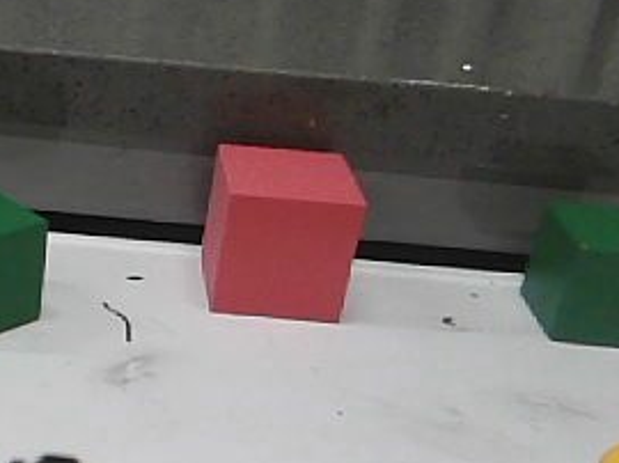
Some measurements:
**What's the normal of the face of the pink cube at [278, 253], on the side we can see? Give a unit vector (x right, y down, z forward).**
(0.14, 0.44, -0.89)

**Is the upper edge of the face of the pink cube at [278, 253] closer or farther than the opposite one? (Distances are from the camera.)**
Closer

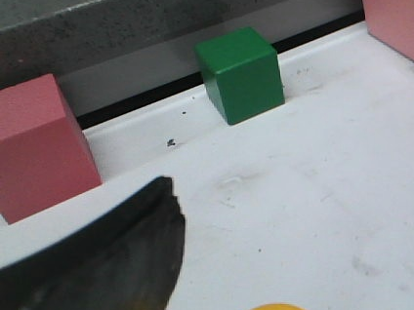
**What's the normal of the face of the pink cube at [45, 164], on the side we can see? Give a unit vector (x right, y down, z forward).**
(0.36, 0.56, -0.75)

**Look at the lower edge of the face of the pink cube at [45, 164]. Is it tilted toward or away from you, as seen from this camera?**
Away

